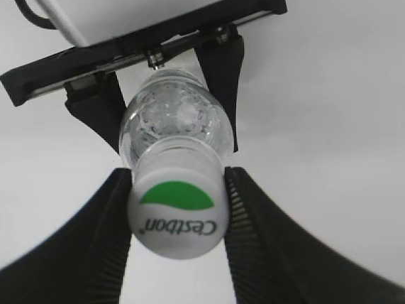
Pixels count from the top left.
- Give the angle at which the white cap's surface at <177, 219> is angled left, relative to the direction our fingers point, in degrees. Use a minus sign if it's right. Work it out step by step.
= Normal (right, down, forward): (-0.02, 0.35, -0.94)
Fingers: (-0.08, -0.49, 0.87)
Result: 6
